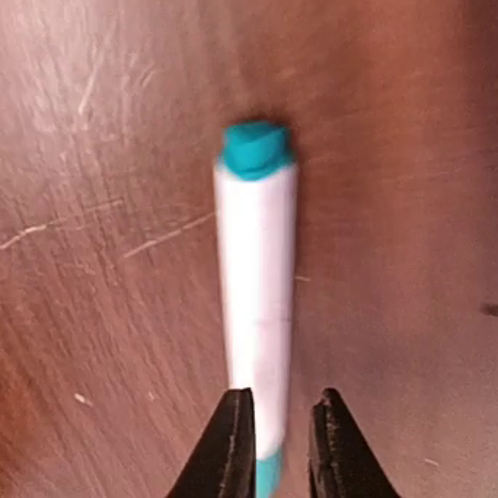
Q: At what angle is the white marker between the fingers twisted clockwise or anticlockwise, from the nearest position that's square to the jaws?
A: 0 degrees
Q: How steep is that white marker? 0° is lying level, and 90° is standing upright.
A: 1 degree
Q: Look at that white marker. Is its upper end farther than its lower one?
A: nope
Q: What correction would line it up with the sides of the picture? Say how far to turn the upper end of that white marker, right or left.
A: turn it 4 degrees right
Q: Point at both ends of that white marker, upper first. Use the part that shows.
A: (x=248, y=123) and (x=274, y=496)
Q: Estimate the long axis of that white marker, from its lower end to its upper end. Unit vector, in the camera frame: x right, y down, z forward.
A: [-0.06, -0.80, -0.60]
